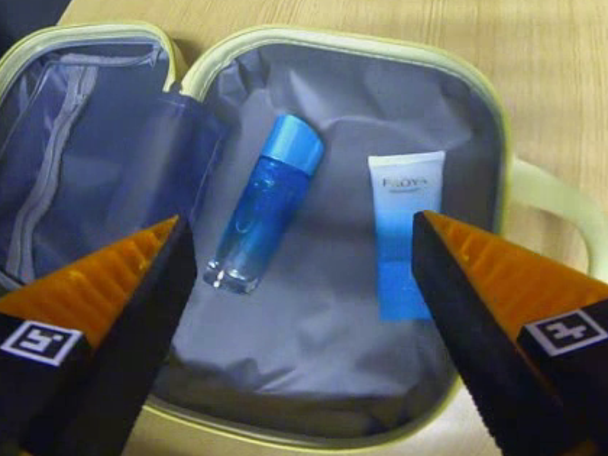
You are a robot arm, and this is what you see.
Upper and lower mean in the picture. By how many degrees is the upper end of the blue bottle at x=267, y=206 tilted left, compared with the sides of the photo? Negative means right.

-24

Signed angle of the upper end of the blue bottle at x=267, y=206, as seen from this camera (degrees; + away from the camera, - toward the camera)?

7

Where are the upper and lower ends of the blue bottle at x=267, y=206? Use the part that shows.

x=305, y=120 and x=227, y=291

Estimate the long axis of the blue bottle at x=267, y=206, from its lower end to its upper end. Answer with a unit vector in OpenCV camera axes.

x=0.33, y=-0.94, z=0.09

